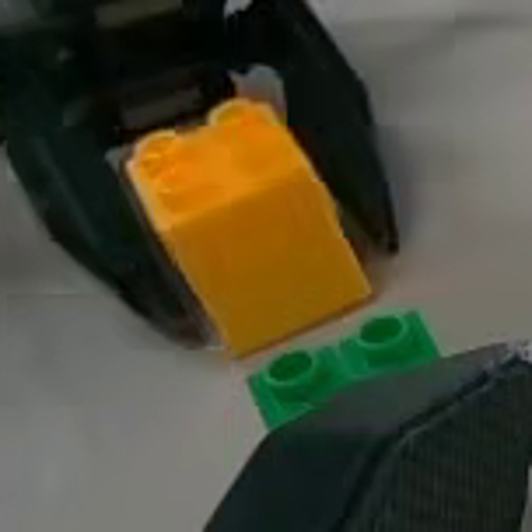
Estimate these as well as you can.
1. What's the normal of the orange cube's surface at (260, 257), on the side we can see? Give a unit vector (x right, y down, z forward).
x=0.27, y=0.56, z=-0.79
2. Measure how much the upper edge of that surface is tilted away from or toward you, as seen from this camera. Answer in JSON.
{"direction": "toward", "degrees": 35}
